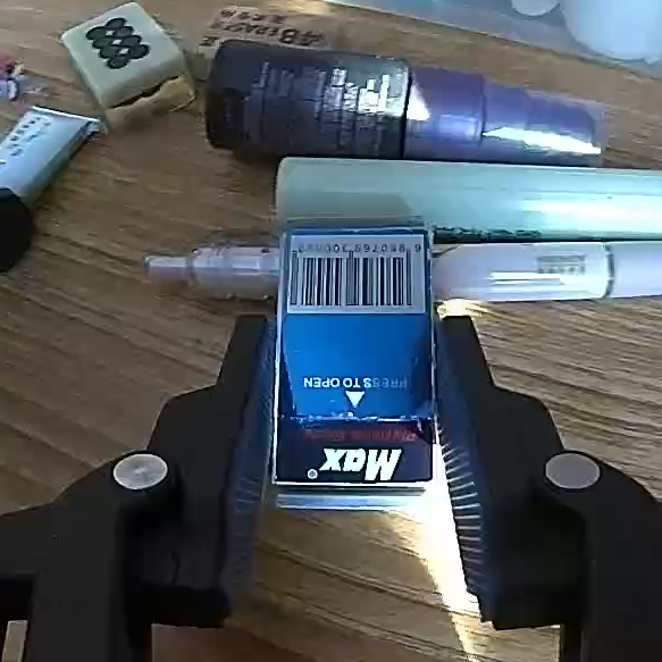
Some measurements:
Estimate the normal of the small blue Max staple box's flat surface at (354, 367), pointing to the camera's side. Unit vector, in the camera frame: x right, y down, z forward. [-0.06, -0.24, -0.97]
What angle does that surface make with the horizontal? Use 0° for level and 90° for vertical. 15 deg
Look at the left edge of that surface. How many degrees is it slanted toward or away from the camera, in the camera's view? away by 1 deg
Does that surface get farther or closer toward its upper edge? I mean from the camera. farther
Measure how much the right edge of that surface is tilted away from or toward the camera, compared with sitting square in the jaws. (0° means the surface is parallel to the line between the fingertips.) toward by 2 deg
